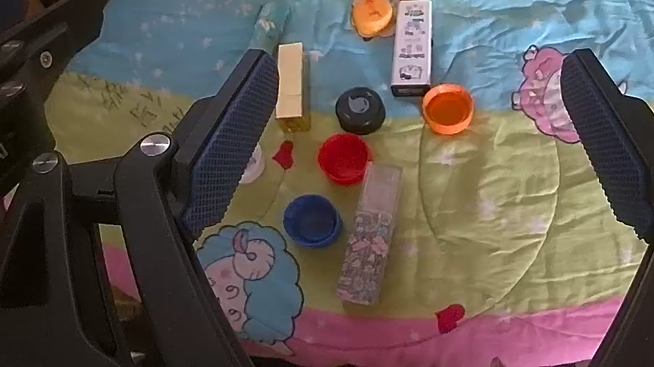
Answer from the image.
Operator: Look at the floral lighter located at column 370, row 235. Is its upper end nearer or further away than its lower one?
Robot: Further away.
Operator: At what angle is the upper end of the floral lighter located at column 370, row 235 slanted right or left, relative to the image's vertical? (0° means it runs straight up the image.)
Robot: 12 degrees right.
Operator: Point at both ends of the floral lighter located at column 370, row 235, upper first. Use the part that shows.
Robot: column 385, row 164 and column 356, row 305
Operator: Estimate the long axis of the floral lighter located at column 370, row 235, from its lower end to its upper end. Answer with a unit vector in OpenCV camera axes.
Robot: [0.26, -0.92, 0.31]
